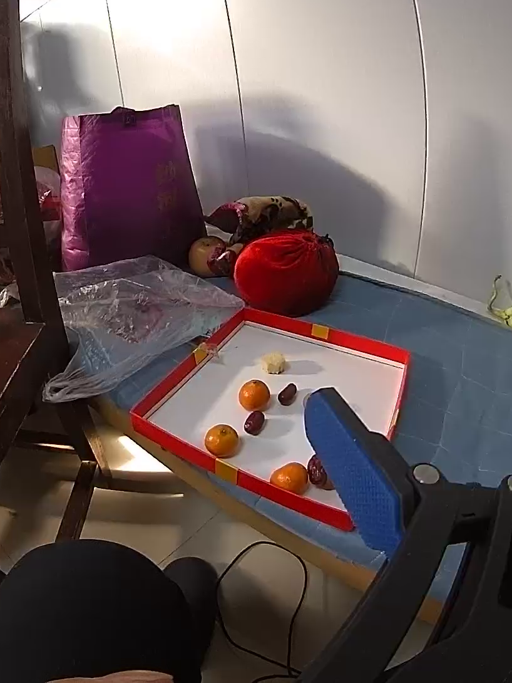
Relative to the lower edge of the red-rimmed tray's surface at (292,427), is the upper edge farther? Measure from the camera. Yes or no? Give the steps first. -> Normal (right, down, forward): (0.04, -0.81, -0.58)
Result: Yes.
